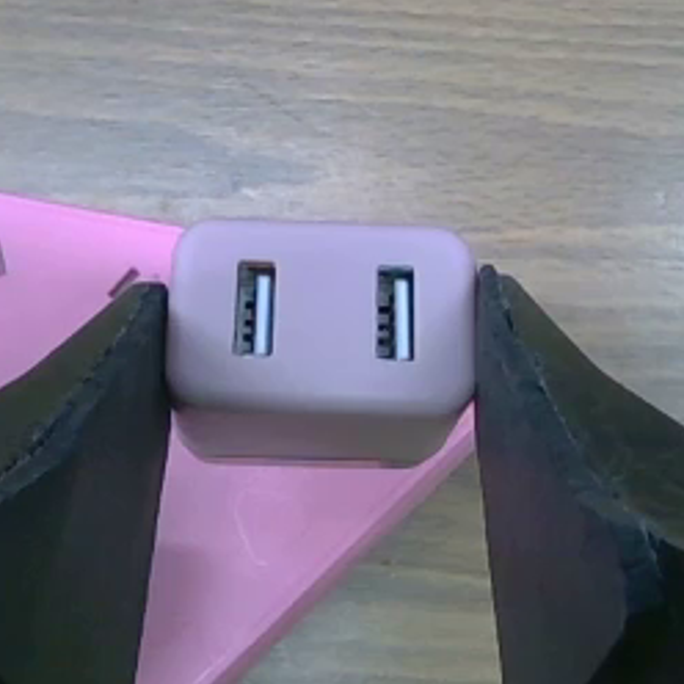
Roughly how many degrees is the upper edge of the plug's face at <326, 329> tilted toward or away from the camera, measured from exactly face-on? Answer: Away by 11 deg
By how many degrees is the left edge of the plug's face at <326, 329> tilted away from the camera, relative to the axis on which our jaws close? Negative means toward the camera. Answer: -2
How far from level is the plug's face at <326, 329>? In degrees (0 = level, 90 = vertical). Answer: 14 deg
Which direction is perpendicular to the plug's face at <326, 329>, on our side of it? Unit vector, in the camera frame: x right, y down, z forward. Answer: x=0.01, y=-0.18, z=-0.98
